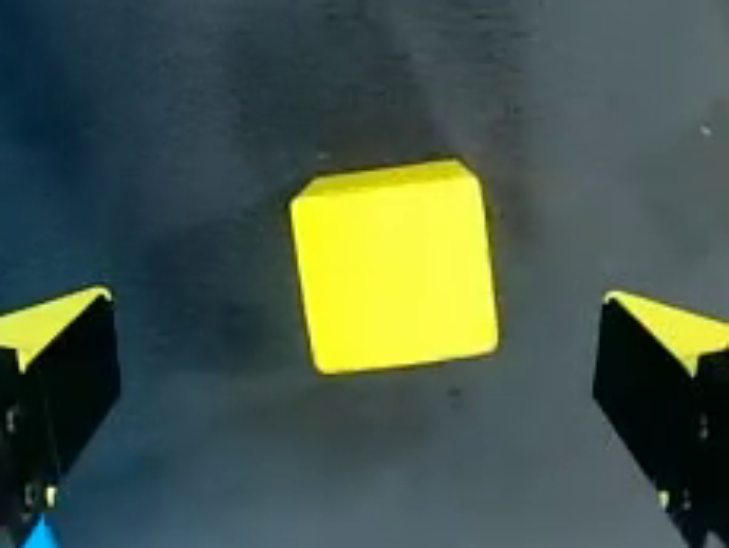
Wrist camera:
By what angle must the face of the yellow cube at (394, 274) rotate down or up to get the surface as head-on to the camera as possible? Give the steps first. Normal (right, down, forward): x=0.00, y=0.24, z=-0.97
Result: turn it up by 14°
